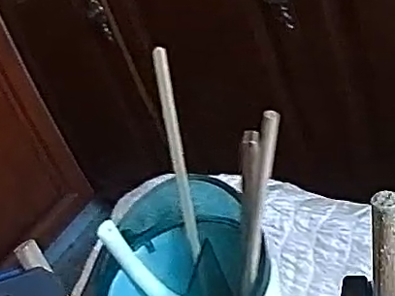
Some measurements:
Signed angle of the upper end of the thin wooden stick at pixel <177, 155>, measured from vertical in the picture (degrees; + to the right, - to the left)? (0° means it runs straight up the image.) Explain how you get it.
Ends: upper <159, 46>; lower <198, 264>
Result: -10
